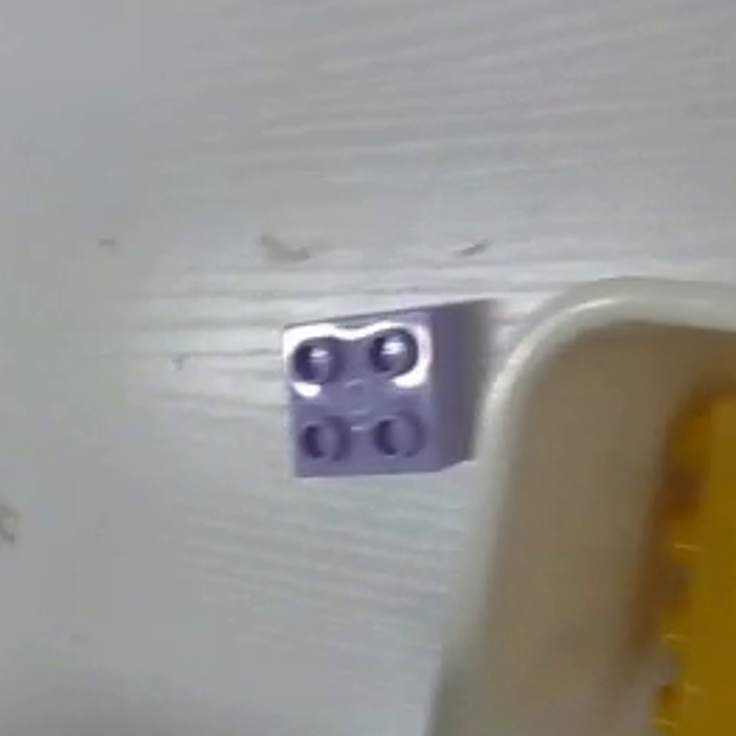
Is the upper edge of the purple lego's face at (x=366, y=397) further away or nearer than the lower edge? nearer
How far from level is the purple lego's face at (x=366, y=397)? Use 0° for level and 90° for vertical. 4°
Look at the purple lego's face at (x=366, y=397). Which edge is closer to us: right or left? right
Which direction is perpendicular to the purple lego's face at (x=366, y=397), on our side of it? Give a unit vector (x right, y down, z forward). [-0.37, 0.11, -0.92]
